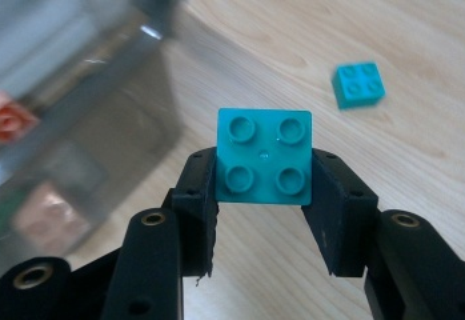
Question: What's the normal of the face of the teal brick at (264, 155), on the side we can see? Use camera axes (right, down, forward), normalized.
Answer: (-0.05, -0.06, -1.00)

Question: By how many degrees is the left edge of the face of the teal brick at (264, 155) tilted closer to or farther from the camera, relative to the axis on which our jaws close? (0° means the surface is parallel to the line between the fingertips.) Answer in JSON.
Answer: {"direction": "farther", "degrees": 3}

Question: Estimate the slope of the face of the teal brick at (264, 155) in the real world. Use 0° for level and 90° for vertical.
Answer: 15 degrees

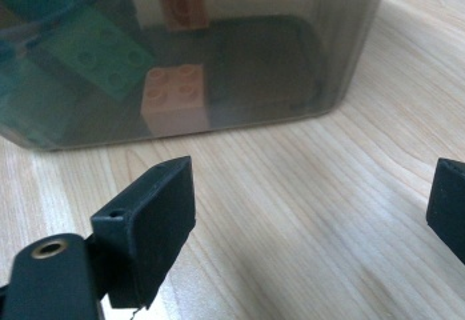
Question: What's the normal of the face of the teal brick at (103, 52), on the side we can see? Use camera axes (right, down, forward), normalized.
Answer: (0.07, 0.81, -0.58)

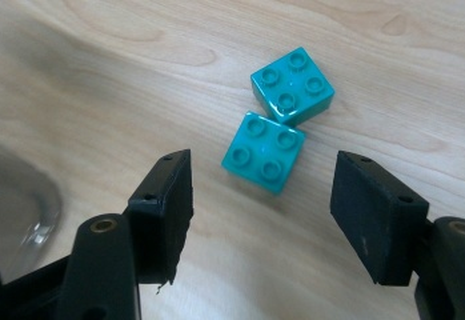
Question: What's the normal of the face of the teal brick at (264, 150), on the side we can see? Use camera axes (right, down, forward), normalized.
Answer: (-0.14, -0.24, -0.96)

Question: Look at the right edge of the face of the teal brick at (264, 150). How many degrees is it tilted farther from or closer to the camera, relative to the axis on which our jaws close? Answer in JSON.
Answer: {"direction": "closer", "degrees": 8}

